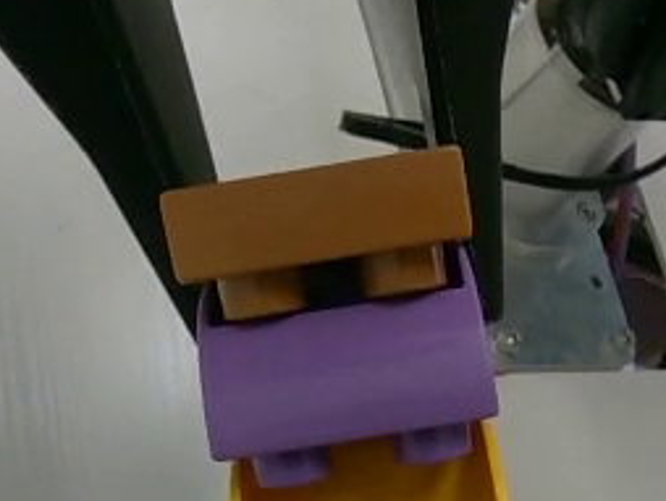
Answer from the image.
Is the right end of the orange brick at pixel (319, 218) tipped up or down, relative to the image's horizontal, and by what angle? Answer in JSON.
{"direction": "up", "degrees": 10}
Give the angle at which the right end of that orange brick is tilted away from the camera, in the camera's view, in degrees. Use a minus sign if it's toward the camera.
-2
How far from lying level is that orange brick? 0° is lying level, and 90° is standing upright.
30 degrees
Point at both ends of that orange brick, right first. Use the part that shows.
(466, 192) and (169, 244)
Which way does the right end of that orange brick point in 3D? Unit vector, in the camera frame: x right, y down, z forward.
x=0.98, y=-0.18, z=-0.04
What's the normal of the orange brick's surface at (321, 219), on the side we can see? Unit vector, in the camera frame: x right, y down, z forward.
x=-0.04, y=-0.03, z=-1.00
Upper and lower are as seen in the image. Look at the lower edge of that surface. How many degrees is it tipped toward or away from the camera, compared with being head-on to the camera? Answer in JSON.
{"direction": "toward", "degrees": 3}
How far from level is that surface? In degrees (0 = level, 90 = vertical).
41 degrees
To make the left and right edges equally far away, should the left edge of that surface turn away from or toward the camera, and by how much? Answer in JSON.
{"turn": "toward", "degrees": 3}
